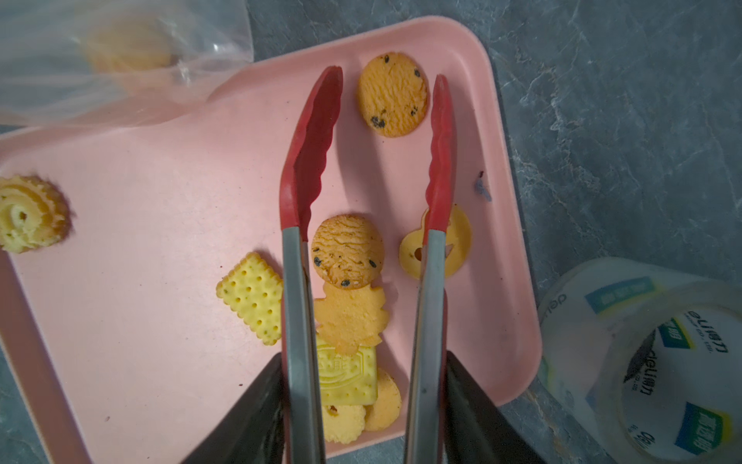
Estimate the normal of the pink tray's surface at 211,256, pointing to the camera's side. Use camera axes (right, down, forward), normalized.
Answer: (0.06, 0.13, -0.99)
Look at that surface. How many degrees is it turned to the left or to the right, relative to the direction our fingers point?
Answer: To the right by 3°
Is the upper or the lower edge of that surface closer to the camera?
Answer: The upper edge
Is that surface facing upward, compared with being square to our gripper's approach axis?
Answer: Yes
